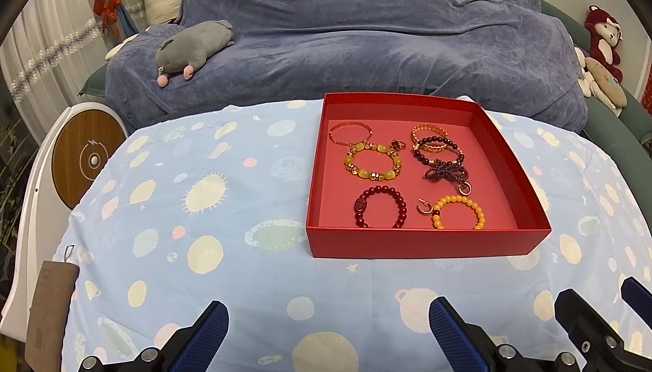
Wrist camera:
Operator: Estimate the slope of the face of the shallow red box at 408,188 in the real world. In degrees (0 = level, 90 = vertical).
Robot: 0°
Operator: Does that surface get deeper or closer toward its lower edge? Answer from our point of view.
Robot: closer
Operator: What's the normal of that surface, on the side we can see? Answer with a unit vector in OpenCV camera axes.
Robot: x=-0.08, y=-0.68, z=-0.73
